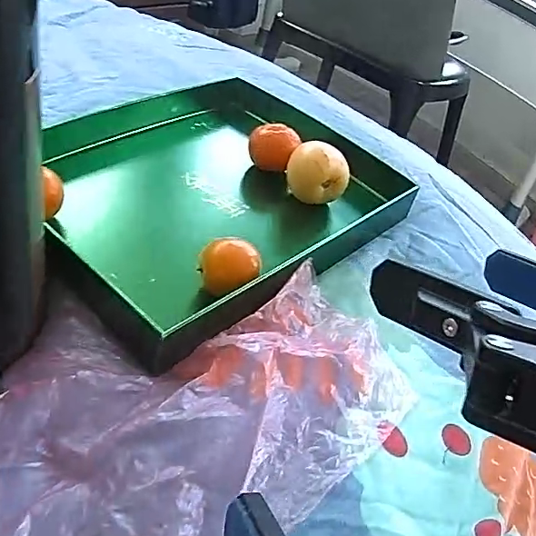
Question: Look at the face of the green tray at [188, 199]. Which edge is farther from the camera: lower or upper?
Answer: Upper.

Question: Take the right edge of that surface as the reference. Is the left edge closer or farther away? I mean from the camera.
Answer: Closer.

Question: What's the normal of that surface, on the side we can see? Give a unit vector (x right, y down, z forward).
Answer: [0.26, -0.73, -0.63]

